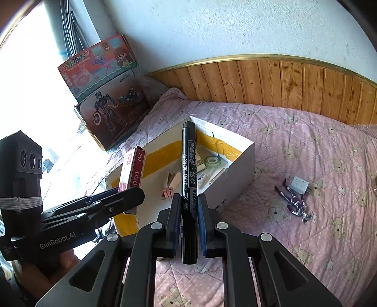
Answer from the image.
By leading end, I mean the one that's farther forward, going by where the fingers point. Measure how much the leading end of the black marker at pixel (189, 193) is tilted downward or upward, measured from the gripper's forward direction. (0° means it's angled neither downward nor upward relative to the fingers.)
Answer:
51 deg up
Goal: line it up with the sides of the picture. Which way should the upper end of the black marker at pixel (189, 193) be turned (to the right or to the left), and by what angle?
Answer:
0 deg
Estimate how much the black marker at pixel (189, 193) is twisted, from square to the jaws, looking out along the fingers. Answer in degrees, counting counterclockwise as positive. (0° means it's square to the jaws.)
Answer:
0
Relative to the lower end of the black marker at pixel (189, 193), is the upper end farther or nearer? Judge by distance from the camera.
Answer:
Farther
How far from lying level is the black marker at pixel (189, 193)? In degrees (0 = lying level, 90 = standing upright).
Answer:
20 deg
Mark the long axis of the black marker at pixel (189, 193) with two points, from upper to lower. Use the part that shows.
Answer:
(189, 121) and (189, 264)
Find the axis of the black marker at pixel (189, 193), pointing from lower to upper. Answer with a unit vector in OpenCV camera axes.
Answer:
x=0.00, y=-0.89, z=0.45
